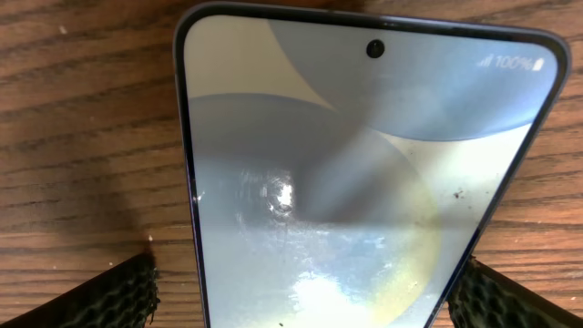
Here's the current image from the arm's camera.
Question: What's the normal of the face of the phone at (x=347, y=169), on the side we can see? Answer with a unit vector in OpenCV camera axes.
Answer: x=-0.01, y=0.48, z=-0.88

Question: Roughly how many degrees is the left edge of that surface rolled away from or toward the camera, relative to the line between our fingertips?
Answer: 0°

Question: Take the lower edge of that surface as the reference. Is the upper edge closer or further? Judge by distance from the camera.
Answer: closer

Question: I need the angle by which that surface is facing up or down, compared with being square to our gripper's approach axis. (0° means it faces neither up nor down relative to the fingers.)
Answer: down by 3°

